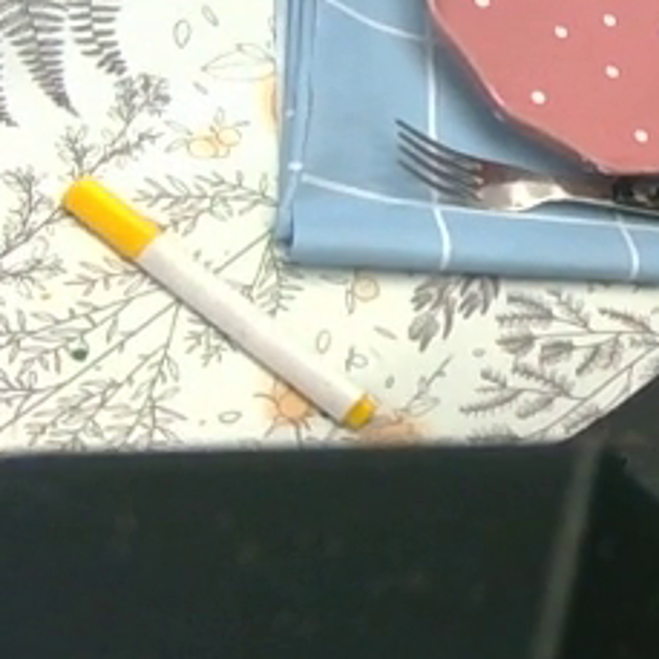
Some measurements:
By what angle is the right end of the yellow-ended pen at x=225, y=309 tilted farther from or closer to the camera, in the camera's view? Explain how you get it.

Ends: right x=366, y=423; left x=72, y=186
Axis, left to right (right, down, forward): [0.74, 0.67, -0.03]
Result: Closer by 6 deg.

